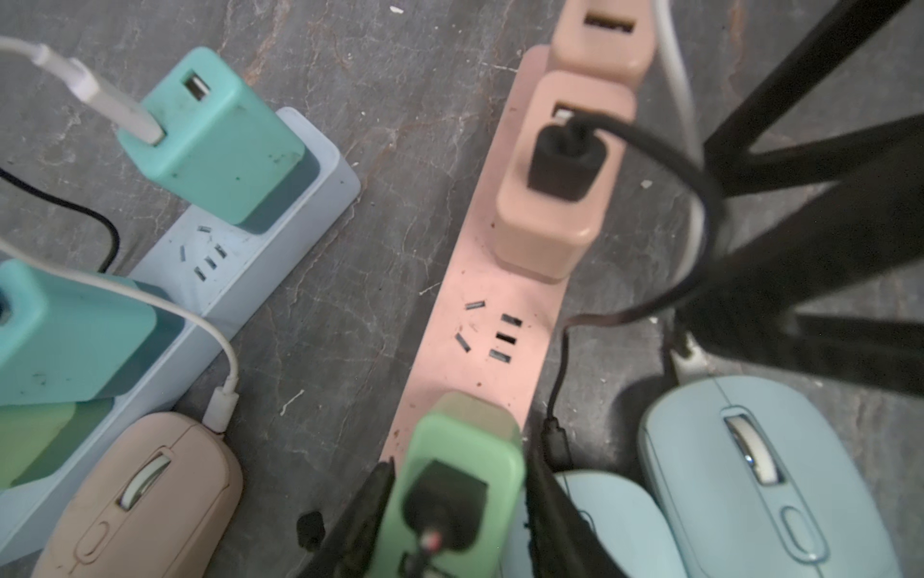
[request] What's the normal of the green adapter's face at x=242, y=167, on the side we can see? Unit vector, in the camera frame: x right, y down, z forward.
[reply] [0.71, 0.65, -0.27]
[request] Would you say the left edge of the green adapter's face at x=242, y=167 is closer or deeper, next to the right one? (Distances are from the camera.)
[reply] closer
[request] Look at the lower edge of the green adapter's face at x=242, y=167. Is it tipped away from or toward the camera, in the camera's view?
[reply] away from the camera
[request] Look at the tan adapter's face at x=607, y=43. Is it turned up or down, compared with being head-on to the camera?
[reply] up
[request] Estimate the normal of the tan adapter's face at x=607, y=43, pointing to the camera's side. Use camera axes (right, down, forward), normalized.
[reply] [-0.13, -0.17, -0.98]
